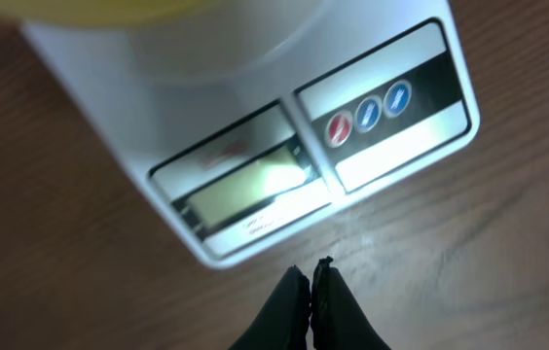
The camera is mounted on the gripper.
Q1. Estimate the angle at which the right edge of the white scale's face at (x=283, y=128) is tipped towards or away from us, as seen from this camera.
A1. Away from us by 2°.

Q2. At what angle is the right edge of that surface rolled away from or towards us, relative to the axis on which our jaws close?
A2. Away from us by 7°.

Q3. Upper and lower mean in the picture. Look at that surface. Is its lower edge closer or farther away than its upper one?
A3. Farther away.

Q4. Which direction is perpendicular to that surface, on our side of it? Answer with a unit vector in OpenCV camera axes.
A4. (0.01, 0.36, -0.93)

